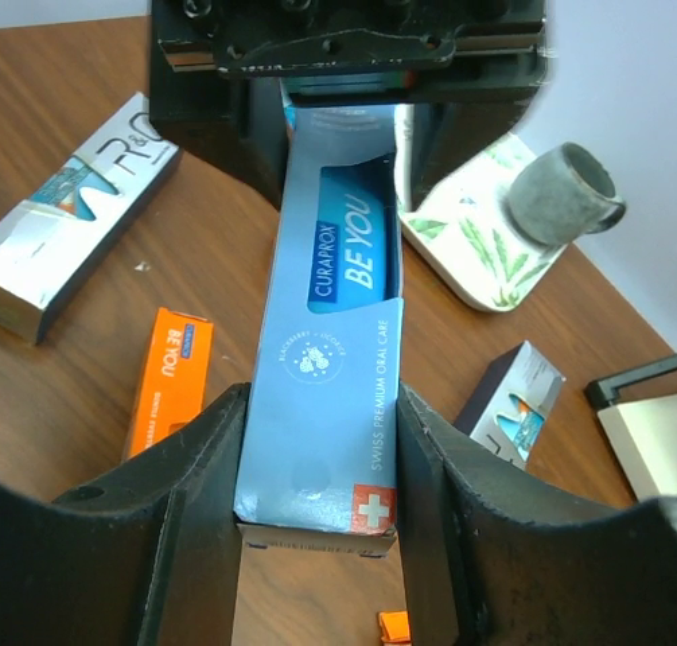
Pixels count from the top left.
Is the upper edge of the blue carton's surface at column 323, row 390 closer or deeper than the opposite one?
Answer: deeper
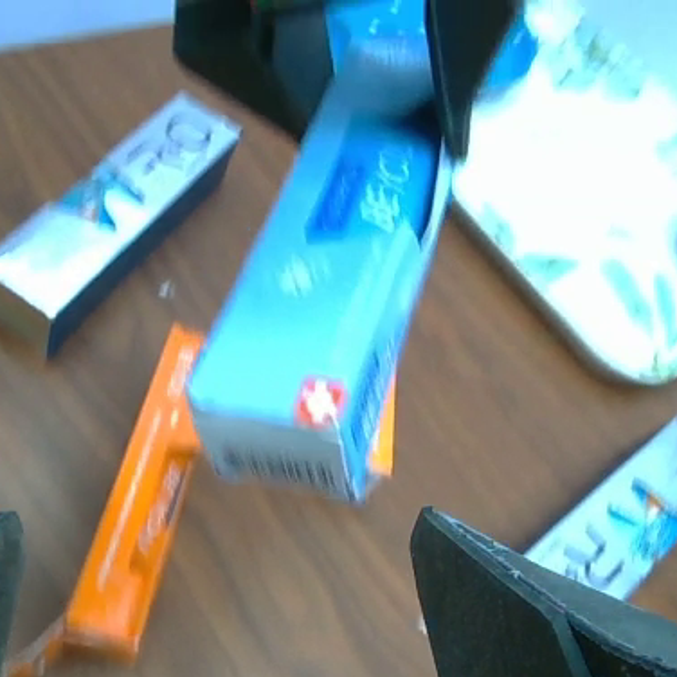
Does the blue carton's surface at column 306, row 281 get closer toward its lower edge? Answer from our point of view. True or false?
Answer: true
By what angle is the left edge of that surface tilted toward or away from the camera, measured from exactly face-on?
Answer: away from the camera by 4°
